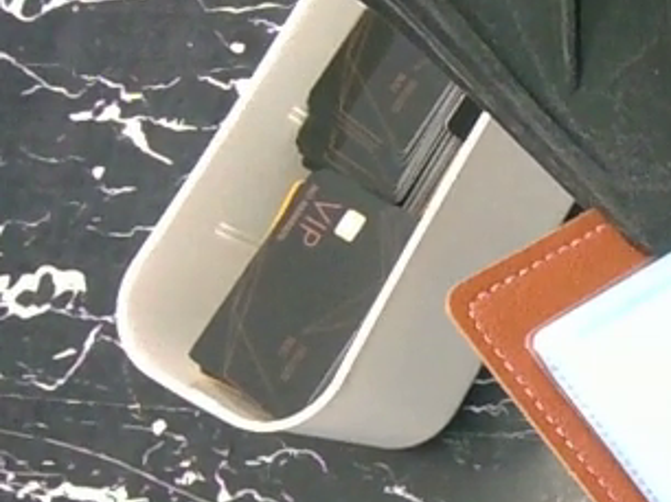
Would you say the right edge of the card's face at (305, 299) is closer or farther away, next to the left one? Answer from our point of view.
Closer
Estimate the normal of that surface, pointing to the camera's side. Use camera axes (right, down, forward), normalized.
x=-0.56, y=-0.32, z=-0.77
